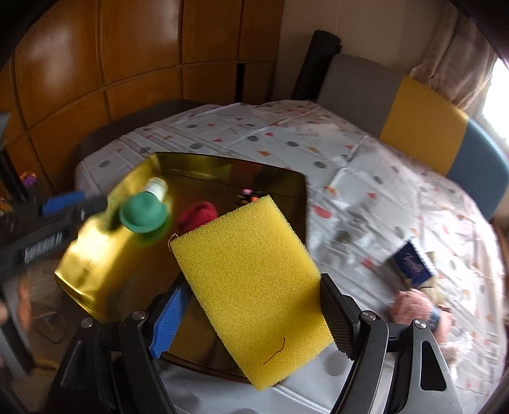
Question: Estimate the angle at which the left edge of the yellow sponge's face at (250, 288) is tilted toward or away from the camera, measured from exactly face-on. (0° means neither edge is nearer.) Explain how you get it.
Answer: Normal (right, down, forward): [0.14, -0.42, -0.90]
Result: 7° toward the camera

